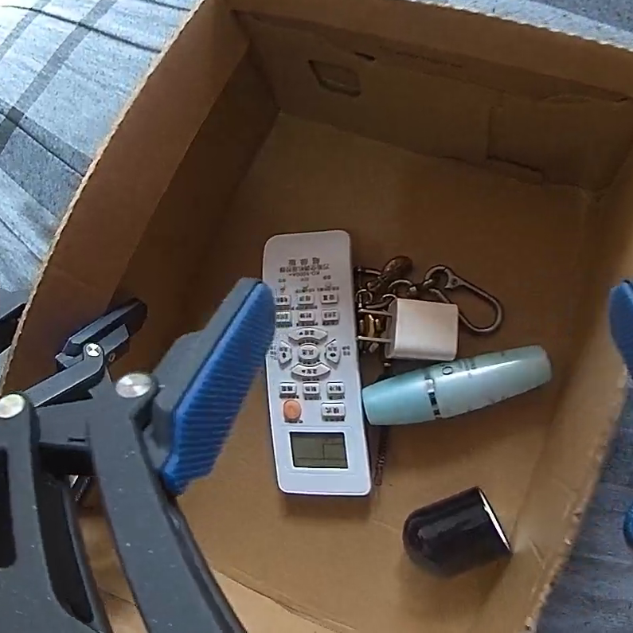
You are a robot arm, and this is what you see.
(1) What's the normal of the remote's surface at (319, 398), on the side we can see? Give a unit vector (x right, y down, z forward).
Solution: [-0.30, -0.08, -0.95]
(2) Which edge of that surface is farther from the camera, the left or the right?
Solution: the left edge
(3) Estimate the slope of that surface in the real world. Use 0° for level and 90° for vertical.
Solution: 7°
